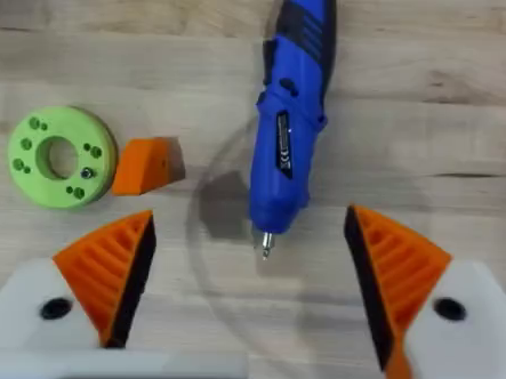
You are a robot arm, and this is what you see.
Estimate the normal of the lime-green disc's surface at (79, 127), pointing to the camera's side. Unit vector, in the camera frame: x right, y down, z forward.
x=-0.03, y=0.10, z=-0.99
